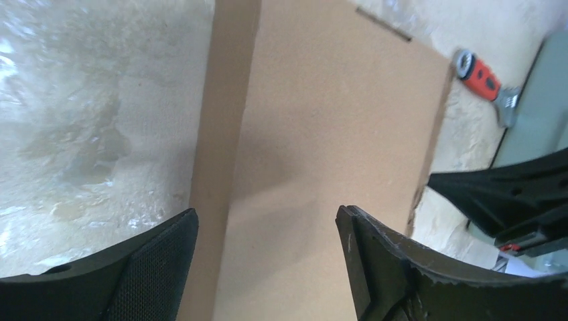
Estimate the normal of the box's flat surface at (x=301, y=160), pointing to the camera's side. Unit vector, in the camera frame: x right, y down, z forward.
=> x=0.57, y=0.23, z=-0.79
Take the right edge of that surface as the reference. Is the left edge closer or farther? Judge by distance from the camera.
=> Closer
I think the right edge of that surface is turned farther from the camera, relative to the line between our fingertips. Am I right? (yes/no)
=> Yes
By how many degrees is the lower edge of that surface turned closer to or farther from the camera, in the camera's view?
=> Farther from the camera by 17°
